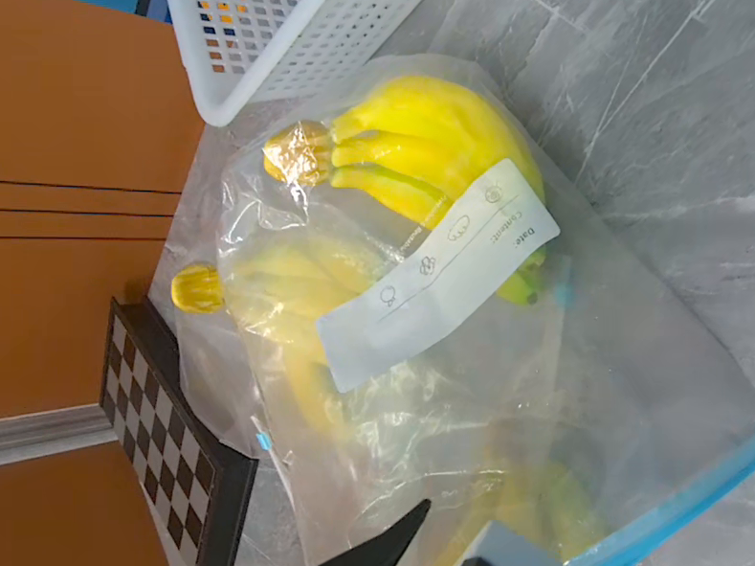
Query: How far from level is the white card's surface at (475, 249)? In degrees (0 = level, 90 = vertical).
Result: 20 degrees
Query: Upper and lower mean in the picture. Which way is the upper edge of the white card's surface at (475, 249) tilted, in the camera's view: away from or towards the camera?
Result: away from the camera
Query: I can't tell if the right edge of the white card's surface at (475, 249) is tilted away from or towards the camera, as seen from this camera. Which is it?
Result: towards the camera
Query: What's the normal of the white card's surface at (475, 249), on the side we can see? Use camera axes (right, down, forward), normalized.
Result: [-0.62, -0.22, -0.75]
